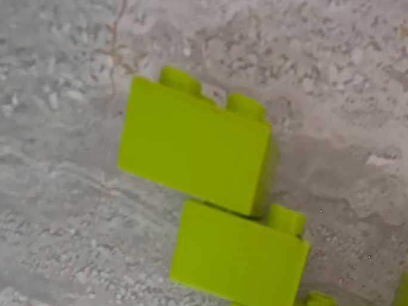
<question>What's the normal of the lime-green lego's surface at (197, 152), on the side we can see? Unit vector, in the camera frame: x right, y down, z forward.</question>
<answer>x=-0.21, y=-0.13, z=-0.97</answer>
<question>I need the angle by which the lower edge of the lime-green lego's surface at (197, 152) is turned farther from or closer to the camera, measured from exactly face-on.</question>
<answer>closer by 8 degrees</answer>
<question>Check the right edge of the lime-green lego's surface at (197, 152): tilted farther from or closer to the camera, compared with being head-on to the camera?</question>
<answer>closer</answer>
